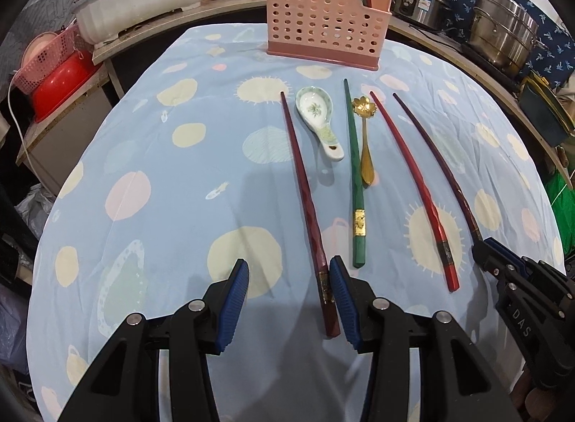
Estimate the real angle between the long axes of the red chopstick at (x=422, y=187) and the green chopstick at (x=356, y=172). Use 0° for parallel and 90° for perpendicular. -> 12°
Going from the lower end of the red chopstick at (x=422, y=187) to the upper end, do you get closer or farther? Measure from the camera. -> Farther
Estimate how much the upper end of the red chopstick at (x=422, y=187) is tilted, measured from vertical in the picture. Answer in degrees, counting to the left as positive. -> 23
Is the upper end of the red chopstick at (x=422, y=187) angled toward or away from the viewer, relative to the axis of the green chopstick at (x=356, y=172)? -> Toward
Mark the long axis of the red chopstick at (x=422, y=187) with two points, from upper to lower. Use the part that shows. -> (x=371, y=92) and (x=453, y=291)
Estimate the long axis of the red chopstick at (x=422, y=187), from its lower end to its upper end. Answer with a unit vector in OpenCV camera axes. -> (-0.07, -0.87, 0.48)
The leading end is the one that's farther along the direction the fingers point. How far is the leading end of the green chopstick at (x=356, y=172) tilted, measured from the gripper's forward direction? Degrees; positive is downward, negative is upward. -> -43
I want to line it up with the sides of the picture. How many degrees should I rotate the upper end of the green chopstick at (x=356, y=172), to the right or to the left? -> Turn it right by 4°
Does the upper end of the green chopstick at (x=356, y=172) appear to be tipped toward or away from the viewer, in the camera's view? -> Away
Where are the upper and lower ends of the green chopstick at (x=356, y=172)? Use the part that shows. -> (x=345, y=79) and (x=358, y=267)
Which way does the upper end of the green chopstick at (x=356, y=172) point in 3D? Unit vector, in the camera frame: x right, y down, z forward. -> (0.14, -0.86, 0.50)
